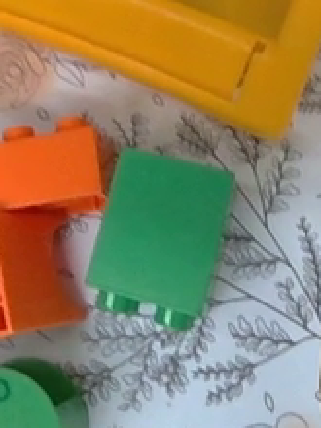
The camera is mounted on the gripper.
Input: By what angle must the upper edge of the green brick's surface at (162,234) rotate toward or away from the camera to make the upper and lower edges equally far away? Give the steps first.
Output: Normal (right, down, forward): (-0.11, -0.11, -0.99)
Result: turn it 5° toward the camera
